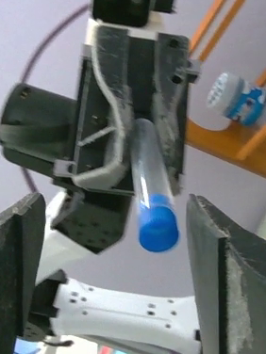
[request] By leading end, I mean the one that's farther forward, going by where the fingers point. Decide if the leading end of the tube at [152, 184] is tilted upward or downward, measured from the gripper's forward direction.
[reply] Downward
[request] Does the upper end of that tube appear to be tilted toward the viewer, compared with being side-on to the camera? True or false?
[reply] False
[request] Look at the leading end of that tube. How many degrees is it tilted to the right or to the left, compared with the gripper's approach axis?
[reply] To the left by 3 deg
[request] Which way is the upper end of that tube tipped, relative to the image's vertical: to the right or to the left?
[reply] To the left
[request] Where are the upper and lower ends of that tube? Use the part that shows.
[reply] [141, 118] and [163, 251]
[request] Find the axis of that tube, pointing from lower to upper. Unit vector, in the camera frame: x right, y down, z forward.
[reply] x=-0.04, y=-0.48, z=0.88
